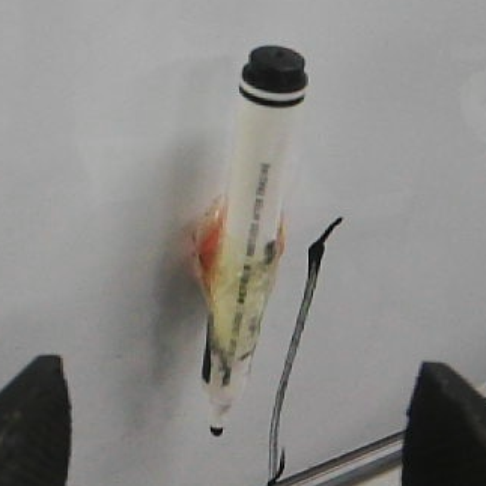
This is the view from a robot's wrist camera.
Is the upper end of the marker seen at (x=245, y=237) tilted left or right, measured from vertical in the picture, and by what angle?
right by 10 degrees
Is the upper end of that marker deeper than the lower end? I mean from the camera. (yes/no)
no
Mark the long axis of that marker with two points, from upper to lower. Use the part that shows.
(x=278, y=46) and (x=212, y=434)
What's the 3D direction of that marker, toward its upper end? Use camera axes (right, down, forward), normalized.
[0.13, -0.77, -0.63]
